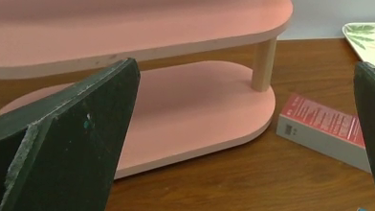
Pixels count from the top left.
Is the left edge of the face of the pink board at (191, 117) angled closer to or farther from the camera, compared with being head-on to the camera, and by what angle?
2 degrees closer
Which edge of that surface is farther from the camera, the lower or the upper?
upper
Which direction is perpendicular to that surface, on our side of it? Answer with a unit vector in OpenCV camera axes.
x=0.02, y=-0.73, z=-0.69
